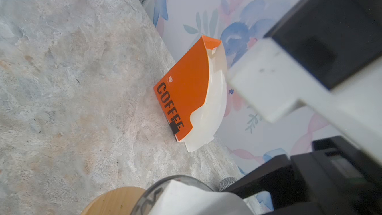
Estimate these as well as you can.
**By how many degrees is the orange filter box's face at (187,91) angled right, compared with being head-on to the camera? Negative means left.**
-36

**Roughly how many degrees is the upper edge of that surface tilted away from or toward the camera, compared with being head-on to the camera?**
6 deg toward the camera

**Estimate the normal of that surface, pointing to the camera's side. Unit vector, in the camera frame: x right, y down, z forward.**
[-0.58, 0.12, -0.81]

